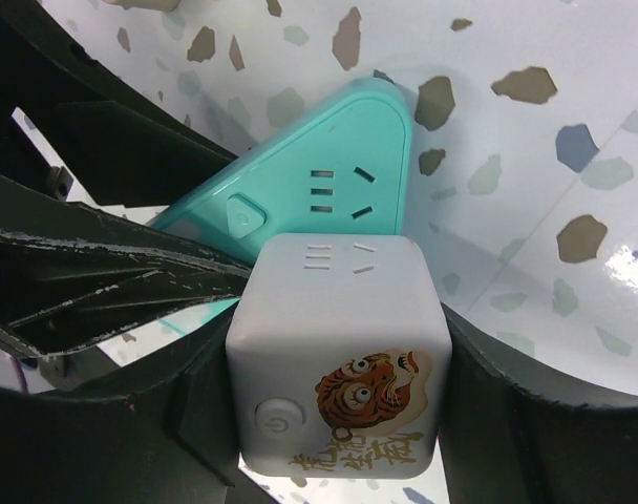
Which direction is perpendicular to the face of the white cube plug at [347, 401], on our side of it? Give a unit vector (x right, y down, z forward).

[-0.05, 0.39, -0.92]

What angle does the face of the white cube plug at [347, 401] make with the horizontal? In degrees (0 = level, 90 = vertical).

28 degrees

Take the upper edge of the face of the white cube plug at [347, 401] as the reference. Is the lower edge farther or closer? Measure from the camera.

farther

